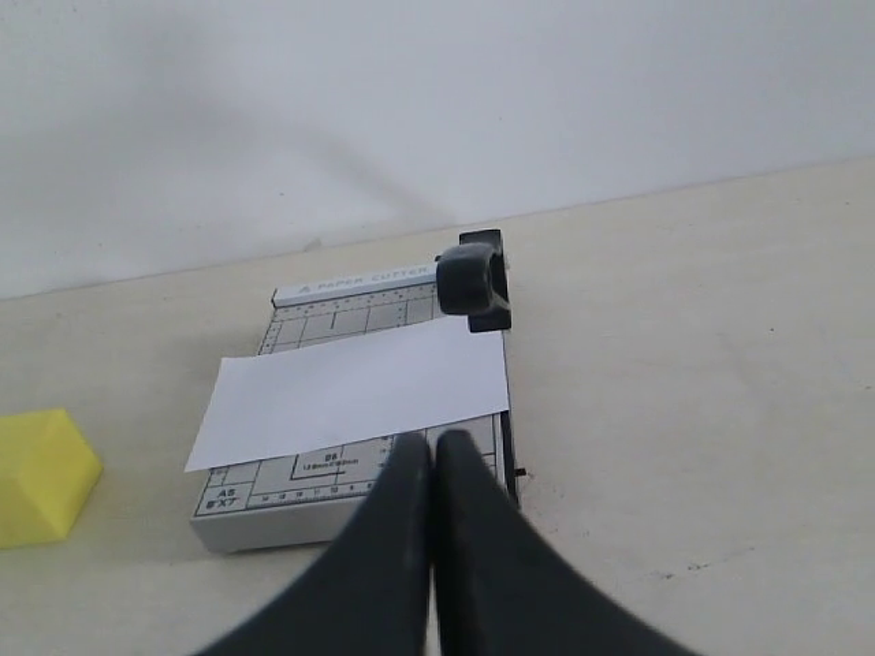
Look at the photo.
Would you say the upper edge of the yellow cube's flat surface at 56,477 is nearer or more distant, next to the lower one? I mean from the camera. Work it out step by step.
Normal (right, down, forward): (0.97, -0.19, -0.18)
Result: more distant
